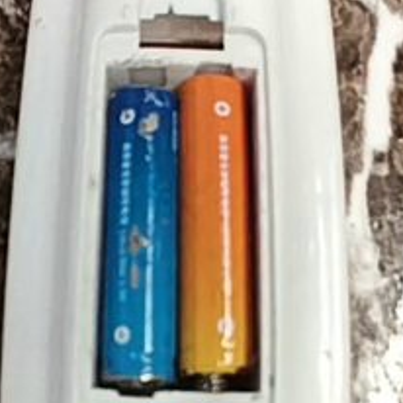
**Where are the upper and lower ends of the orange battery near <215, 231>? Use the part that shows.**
<208, 75> and <219, 388>

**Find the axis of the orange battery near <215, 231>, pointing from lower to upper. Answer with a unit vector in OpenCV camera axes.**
x=-0.03, y=-0.95, z=0.30

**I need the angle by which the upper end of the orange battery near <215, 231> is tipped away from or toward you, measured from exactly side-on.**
16° away from me

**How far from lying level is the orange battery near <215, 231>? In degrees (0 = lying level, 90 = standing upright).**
0°

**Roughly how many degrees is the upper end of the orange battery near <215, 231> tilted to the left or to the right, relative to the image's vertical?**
2° to the left

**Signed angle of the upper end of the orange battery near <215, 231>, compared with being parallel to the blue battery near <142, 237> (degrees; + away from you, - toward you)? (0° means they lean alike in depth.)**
-1

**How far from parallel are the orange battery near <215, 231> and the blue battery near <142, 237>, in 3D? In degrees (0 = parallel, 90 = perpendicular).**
3°

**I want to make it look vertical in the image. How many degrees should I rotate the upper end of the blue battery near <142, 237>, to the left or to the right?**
turn it 2° to the left

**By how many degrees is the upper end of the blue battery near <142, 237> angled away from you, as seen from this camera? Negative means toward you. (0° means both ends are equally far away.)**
16

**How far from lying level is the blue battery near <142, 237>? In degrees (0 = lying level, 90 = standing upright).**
1°

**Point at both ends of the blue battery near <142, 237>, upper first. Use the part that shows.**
<147, 87> and <137, 388>

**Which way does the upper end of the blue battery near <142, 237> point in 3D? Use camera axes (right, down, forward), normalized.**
x=0.01, y=-0.95, z=0.32

